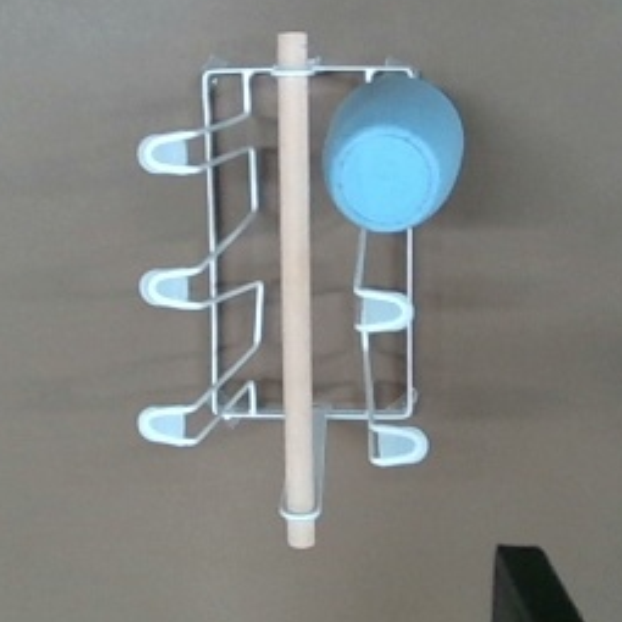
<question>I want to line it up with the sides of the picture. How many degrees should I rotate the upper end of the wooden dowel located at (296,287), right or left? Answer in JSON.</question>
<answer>{"turn": "right", "degrees": 1}</answer>
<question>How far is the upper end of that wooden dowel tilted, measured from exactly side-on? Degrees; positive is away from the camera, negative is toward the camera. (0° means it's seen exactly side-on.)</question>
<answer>-13</answer>
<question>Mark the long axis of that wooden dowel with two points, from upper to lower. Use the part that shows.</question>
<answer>(292,32) and (300,547)</answer>
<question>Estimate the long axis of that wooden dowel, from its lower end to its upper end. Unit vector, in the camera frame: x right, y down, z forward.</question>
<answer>x=-0.01, y=-0.97, z=-0.24</answer>
